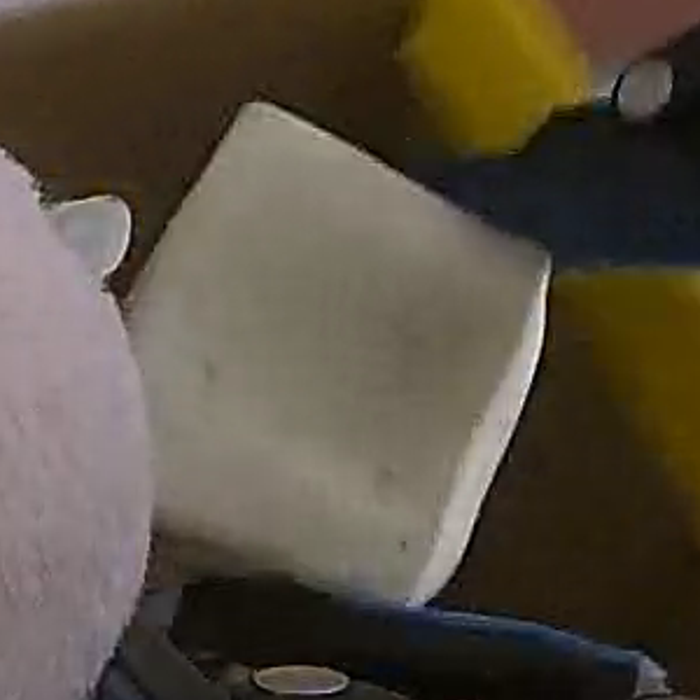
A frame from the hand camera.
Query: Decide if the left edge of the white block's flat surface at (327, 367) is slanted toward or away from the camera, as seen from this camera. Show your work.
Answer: Normal (right, down, forward): x=0.18, y=-0.38, z=-0.91
Result: toward
